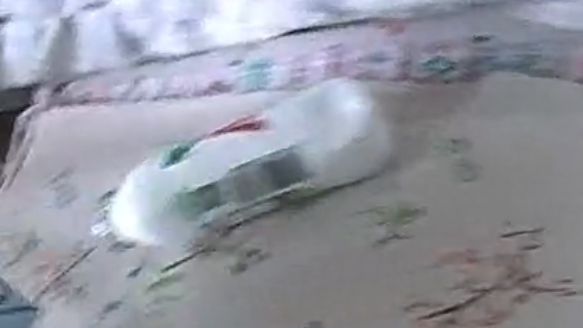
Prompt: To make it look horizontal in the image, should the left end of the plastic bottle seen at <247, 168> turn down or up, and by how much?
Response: Turn it 23 deg up.

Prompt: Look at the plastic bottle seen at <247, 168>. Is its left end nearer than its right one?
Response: Nope.

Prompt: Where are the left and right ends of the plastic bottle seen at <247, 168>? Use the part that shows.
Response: <110, 230> and <387, 115>

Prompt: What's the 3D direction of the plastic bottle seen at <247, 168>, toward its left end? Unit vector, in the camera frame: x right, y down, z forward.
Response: (-0.90, 0.34, 0.27)

